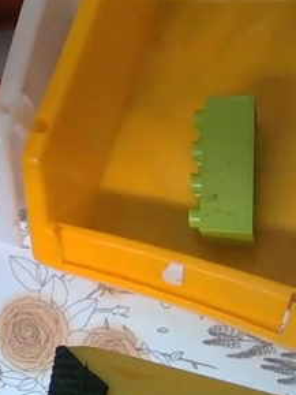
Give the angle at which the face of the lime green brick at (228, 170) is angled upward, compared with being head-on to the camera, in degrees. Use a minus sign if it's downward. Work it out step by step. Normal (right, down, forward): x=-0.21, y=-0.30, z=-0.93
Result: 20
